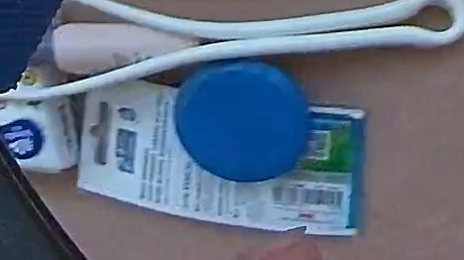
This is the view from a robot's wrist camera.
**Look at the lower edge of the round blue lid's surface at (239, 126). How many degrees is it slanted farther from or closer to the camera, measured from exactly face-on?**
4° farther.

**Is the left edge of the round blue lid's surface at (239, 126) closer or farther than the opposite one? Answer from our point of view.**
Farther.

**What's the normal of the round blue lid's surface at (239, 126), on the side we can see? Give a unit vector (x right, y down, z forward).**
(-0.19, 0.07, -0.98)

